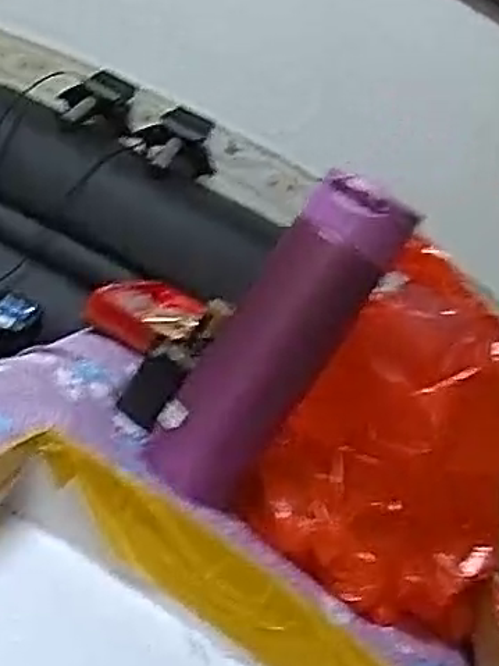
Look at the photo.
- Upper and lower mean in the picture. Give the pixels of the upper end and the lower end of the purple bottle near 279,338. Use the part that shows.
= 372,183 and 183,494
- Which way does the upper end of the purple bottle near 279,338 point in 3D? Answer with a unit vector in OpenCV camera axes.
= (0.52, -0.86, -0.02)
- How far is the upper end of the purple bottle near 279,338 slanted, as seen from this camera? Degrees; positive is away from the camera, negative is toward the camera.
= -1
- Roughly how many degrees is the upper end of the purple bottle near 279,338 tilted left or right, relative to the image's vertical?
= right by 31°
